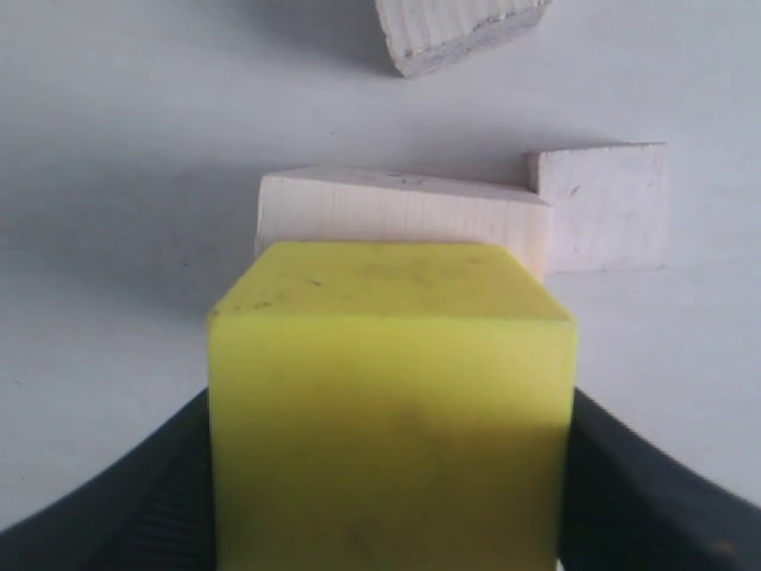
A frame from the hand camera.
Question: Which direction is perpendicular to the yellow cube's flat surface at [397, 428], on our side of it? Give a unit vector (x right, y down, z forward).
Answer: x=0.00, y=0.22, z=-0.98

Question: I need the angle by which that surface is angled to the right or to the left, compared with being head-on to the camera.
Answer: 2° to the right

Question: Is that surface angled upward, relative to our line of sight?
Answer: No

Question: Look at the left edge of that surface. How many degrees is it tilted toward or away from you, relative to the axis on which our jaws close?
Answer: 1° away from me

